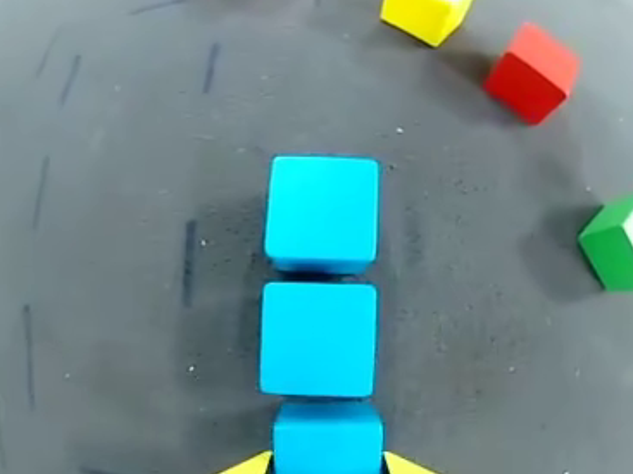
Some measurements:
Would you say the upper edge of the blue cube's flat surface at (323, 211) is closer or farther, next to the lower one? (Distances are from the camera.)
Farther.
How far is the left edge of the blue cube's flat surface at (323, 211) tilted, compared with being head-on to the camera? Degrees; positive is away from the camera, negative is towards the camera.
0
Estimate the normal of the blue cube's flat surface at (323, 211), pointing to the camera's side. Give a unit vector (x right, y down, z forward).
x=-0.02, y=-0.23, z=-0.97
